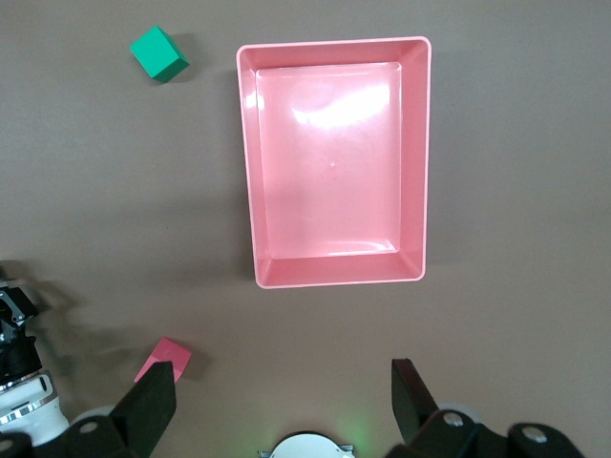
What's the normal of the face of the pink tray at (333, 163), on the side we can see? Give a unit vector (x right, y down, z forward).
[-0.01, 0.26, -0.97]
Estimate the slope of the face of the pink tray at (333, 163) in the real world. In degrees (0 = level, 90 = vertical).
1°
